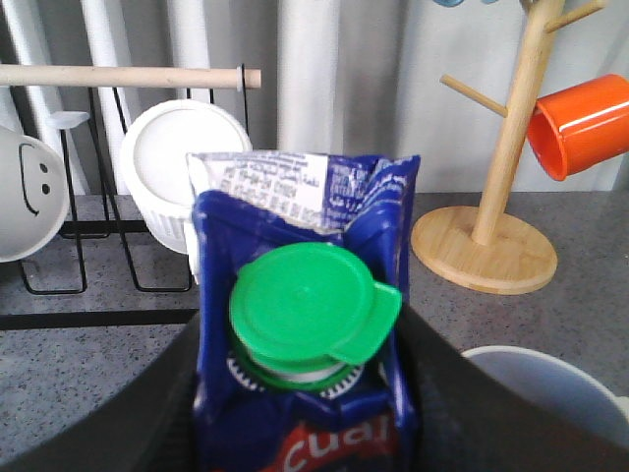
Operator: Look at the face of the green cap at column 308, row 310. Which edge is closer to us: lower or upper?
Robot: The lower edge.
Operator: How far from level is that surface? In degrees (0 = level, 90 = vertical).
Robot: 17 deg.
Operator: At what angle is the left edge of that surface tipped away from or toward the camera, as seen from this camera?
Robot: Away from the camera by 3 deg.
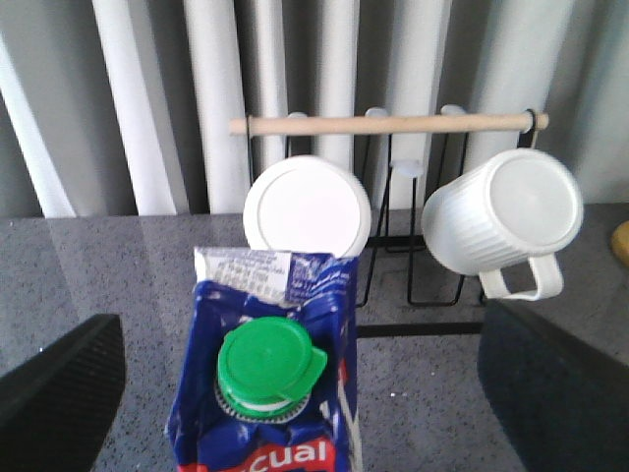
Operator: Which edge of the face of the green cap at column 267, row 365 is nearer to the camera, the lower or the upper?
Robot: The lower edge.
